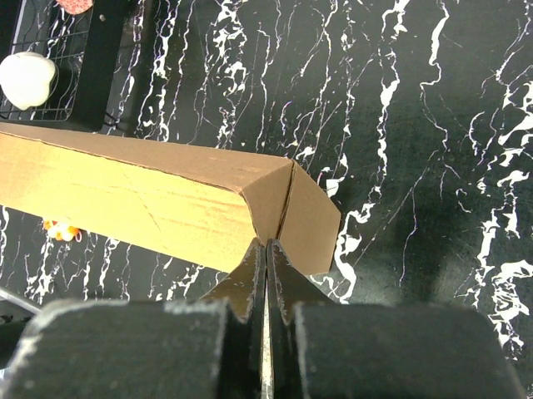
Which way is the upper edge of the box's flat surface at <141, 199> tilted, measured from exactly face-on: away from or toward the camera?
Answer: Toward.
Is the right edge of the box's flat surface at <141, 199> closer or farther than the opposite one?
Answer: Closer.
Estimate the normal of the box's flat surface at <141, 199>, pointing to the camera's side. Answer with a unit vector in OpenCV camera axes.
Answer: [-0.43, 0.16, -0.89]
